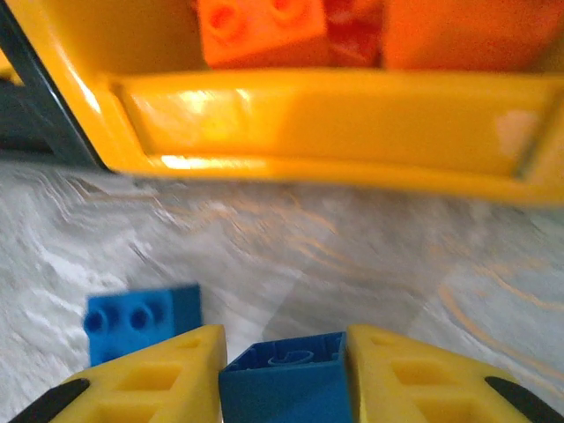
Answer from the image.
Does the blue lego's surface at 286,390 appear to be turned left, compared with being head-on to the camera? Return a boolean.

true

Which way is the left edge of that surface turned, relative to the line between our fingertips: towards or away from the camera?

away

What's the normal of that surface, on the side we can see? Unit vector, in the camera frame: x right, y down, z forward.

[-0.16, -0.04, -0.99]

